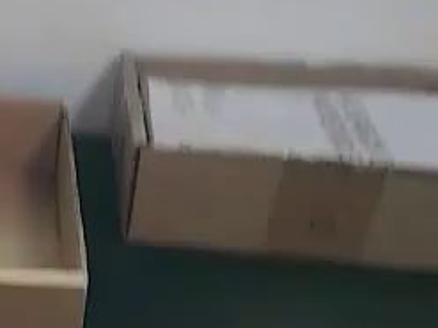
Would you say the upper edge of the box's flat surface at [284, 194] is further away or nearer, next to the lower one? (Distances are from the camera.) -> nearer
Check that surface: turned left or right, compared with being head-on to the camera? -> right
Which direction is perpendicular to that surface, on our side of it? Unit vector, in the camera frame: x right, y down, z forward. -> [0.18, 0.49, -0.85]
